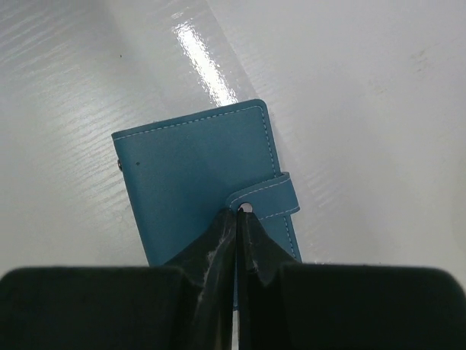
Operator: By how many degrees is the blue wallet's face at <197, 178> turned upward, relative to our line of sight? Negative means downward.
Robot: -3
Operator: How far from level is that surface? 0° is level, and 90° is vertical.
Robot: 3 degrees.
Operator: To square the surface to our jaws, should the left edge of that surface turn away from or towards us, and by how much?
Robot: Turn it 7 degrees away from us.
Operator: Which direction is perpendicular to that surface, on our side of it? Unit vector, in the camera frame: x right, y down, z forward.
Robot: [0.09, 0.04, -0.99]
